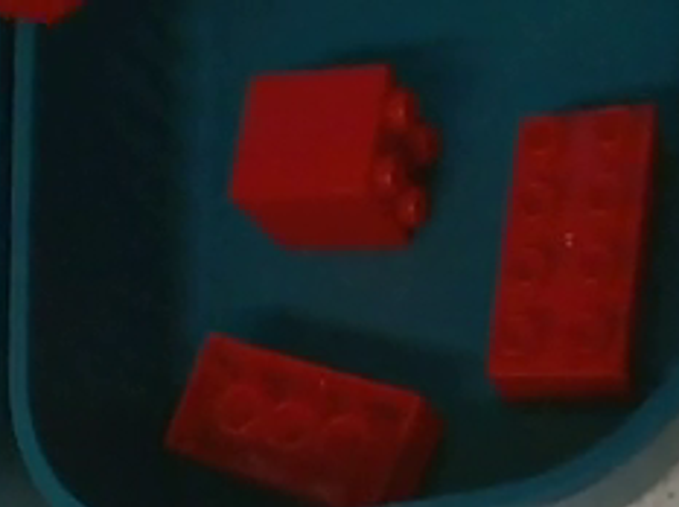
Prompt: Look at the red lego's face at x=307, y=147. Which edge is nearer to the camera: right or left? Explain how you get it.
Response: Normal (right, down, forward): [-0.41, -0.41, -0.82]
Result: the right edge

